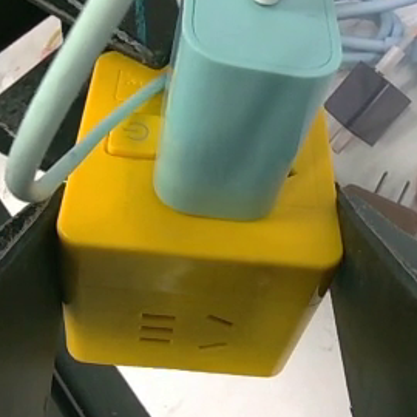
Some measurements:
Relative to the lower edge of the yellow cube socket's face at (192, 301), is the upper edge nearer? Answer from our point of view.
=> Yes.
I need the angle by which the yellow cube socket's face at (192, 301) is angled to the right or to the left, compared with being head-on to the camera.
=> 3 deg to the left.
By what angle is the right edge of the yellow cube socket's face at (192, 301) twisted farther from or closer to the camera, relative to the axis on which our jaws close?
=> 1 deg closer to the camera.
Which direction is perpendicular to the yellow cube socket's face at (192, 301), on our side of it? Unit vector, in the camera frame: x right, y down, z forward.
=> (-0.01, 0.78, -0.62)
